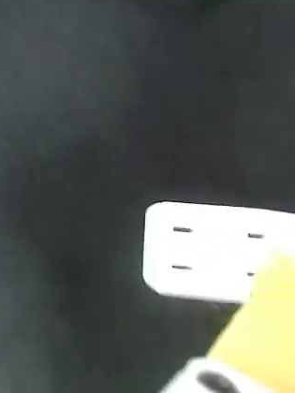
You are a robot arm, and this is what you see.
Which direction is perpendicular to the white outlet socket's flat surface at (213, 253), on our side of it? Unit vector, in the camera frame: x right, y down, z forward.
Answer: x=0.17, y=-0.04, z=-0.98
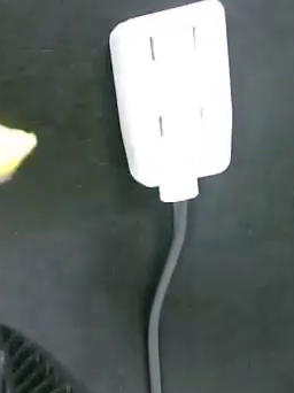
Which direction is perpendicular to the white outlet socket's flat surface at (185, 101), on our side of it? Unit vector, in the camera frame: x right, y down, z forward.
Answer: x=0.21, y=0.23, z=-0.95
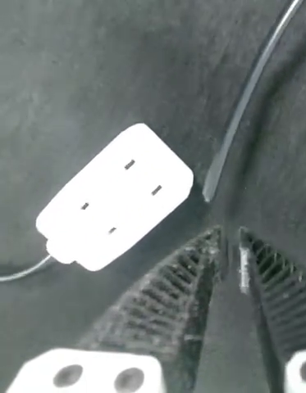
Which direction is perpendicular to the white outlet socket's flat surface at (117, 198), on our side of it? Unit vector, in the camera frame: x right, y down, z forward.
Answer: x=-0.26, y=0.09, z=-0.96
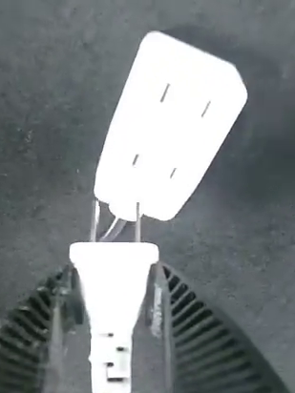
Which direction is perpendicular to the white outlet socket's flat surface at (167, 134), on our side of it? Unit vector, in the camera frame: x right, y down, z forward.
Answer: x=-0.07, y=0.51, z=-0.86
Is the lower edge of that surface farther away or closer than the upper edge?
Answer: farther away
